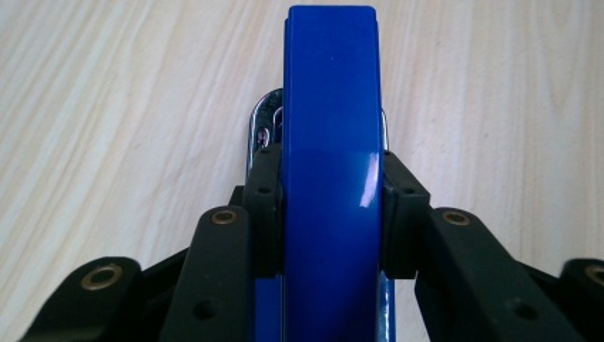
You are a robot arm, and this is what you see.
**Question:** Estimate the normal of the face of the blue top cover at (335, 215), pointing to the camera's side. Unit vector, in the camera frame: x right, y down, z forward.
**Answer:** x=-0.01, y=-0.02, z=-1.00

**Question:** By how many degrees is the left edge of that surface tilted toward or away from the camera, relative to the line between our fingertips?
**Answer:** away by 1 deg

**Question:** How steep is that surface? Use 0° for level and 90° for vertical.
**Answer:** 17 deg

